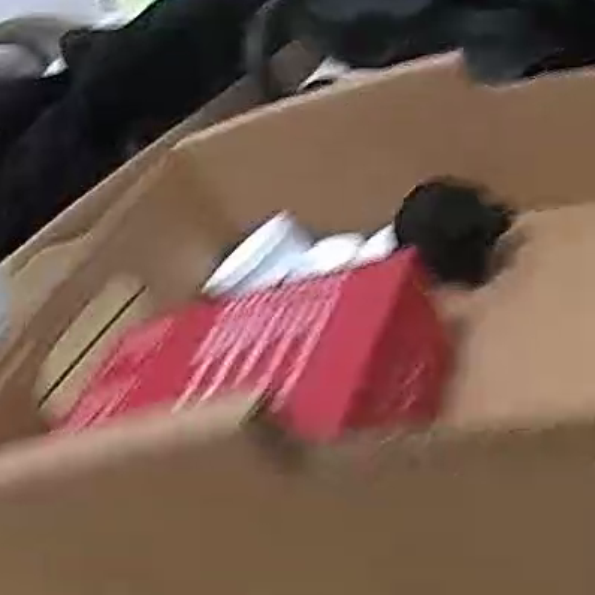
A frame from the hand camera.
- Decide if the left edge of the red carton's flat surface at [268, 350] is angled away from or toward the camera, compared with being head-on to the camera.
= away from the camera
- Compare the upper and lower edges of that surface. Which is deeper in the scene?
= the upper edge
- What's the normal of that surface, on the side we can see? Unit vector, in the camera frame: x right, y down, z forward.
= [-0.41, -0.82, -0.40]
